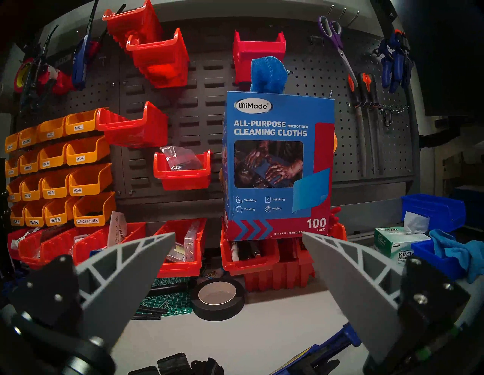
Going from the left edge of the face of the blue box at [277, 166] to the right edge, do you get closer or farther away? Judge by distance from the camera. farther away
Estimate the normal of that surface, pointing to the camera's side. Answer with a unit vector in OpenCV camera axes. [0.13, 0.15, -0.98]
